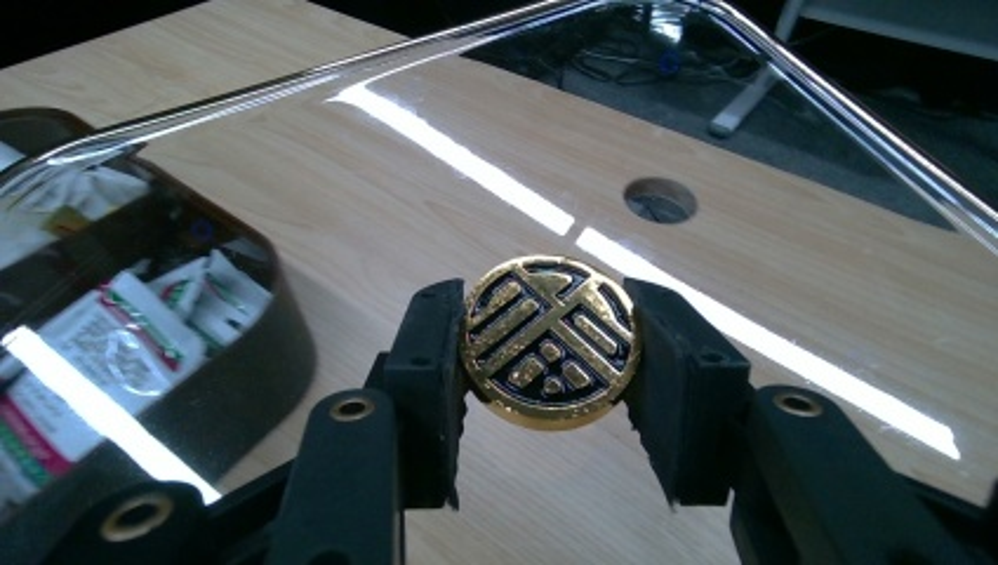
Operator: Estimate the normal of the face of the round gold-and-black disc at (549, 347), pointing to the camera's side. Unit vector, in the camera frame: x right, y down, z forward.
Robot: x=-0.07, y=-0.46, z=-0.88
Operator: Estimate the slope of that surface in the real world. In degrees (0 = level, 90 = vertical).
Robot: 14°
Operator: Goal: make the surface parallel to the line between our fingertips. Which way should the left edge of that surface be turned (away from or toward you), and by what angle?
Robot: turn it 5° toward me
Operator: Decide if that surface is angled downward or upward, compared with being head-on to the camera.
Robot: up
